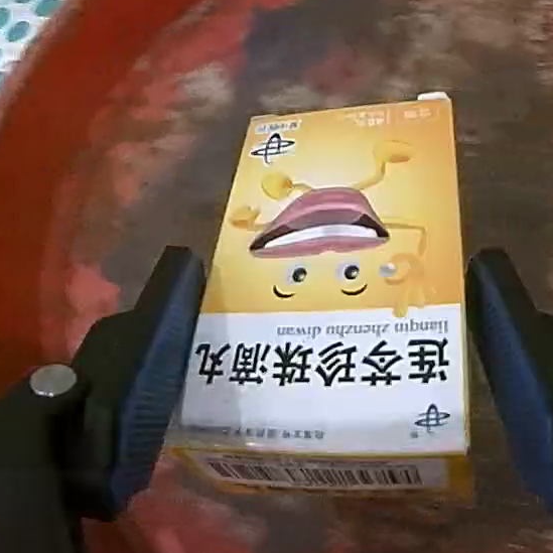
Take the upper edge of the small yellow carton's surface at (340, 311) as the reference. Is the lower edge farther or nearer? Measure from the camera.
Nearer

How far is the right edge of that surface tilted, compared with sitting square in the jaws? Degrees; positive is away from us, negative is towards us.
-11

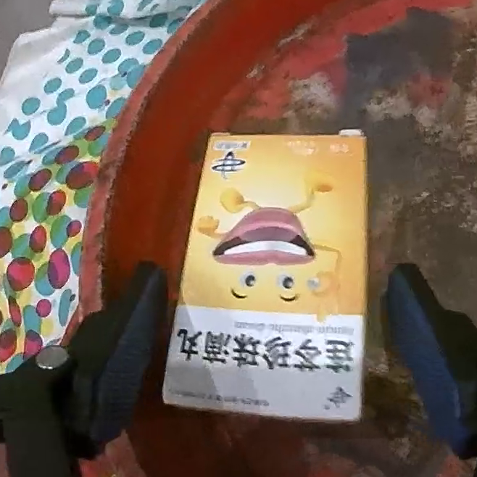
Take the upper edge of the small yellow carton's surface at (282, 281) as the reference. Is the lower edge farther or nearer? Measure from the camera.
Nearer

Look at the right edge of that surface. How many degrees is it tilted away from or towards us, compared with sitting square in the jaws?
7 degrees towards us

